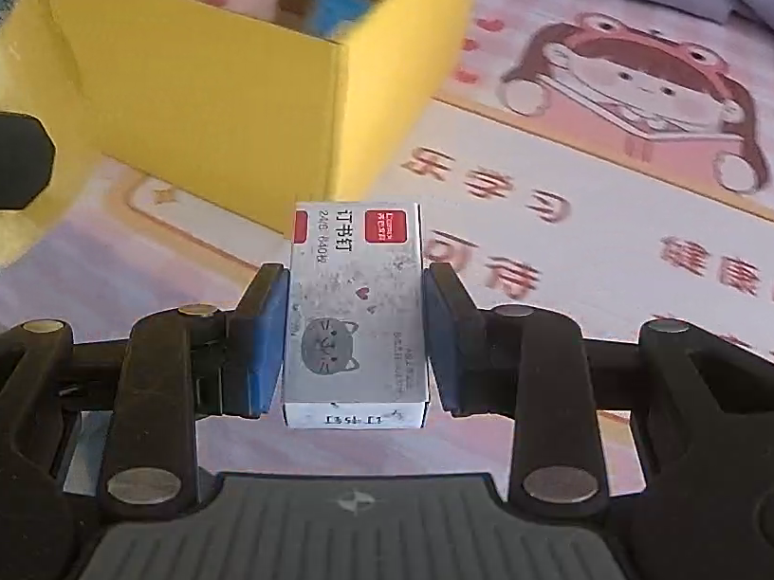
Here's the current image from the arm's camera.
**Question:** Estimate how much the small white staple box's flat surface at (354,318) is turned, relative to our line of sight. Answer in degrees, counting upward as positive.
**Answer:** 25

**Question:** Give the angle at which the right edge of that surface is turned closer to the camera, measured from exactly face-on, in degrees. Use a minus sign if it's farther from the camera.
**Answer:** 3

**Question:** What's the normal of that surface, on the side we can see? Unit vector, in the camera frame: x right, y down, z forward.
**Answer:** (-0.01, -0.46, -0.89)

